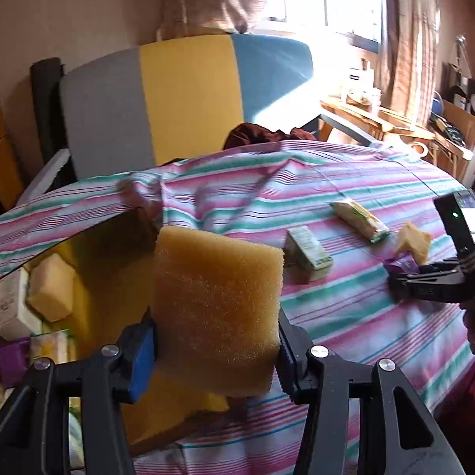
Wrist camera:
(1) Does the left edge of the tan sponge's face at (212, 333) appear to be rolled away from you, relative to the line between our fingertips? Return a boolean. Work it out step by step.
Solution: Normal (right, down, forward): (-0.17, 0.07, -0.98)
Line between the fingertips: (0.99, 0.01, 0.11)
Result: true
